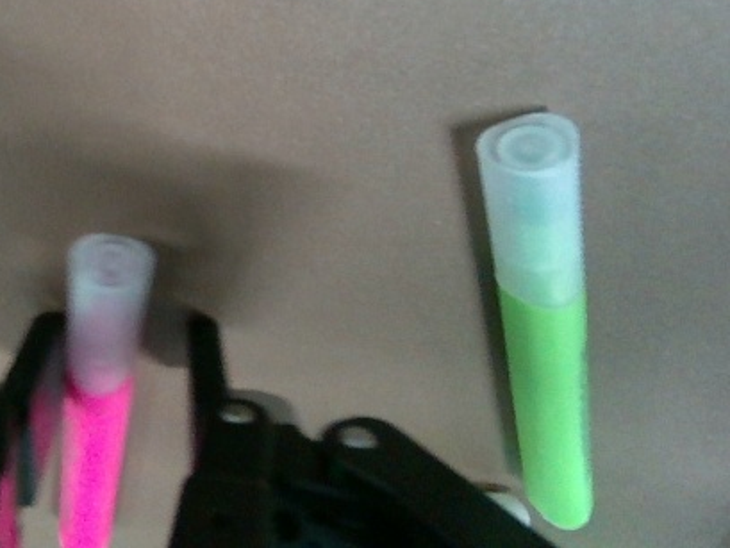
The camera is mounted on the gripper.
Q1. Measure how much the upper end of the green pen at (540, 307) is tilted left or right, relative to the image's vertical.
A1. 6° left

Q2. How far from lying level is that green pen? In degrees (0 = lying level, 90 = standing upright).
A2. 1°

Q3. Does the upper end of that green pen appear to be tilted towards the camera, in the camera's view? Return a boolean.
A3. true

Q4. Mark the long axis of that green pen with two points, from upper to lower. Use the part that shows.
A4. (520, 114) and (565, 528)

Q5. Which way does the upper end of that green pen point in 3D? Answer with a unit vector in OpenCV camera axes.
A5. x=-0.18, y=-0.64, z=-0.75

